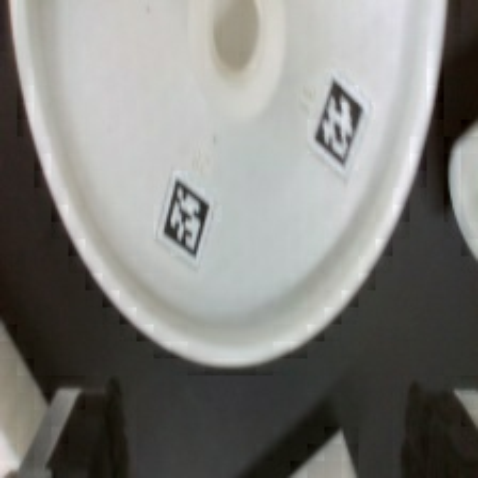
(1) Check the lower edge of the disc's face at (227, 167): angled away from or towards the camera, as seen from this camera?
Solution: away
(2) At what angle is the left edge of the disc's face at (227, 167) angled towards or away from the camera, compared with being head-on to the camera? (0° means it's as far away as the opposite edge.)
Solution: towards by 1°
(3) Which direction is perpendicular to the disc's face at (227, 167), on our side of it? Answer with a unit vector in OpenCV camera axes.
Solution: x=0.06, y=0.36, z=-0.93
